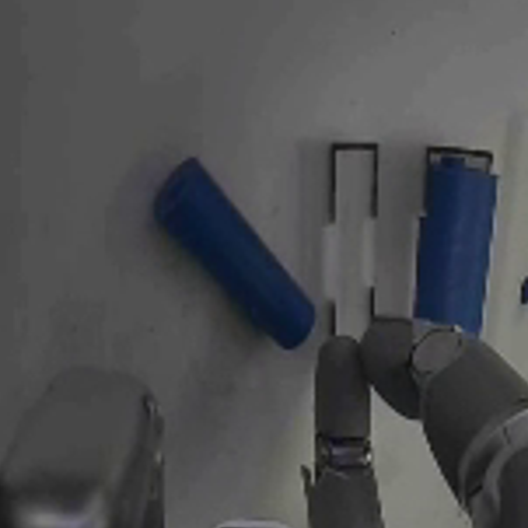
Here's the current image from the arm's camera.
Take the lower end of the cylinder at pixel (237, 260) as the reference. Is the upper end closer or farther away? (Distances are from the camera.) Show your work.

Ends: upper (166, 179); lower (306, 339)
Axis, lower to upper (right, down, forward): (-0.63, -0.61, -0.49)
Result: Closer.

